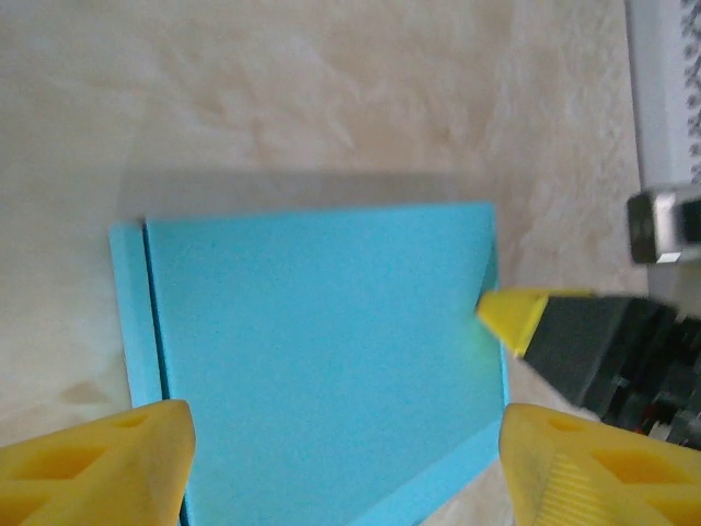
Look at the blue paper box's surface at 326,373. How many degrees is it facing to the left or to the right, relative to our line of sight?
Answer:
right by 38°
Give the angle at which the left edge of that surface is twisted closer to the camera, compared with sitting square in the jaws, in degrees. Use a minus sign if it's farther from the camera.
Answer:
39
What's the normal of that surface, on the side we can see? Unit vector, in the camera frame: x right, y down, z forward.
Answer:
(0.64, -0.02, -0.77)
